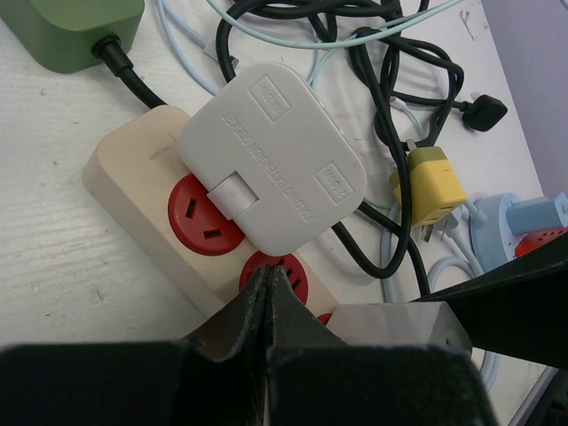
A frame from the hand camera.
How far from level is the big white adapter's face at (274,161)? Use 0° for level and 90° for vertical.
54°
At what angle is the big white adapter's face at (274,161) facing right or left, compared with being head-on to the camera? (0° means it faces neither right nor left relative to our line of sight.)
10° left
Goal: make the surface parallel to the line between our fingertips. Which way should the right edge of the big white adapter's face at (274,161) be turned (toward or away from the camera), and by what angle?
turn it 8° away from the camera
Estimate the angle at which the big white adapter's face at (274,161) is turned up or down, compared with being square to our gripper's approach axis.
29° up
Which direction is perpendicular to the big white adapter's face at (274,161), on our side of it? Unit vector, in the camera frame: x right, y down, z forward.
(-0.14, 0.31, -0.94)
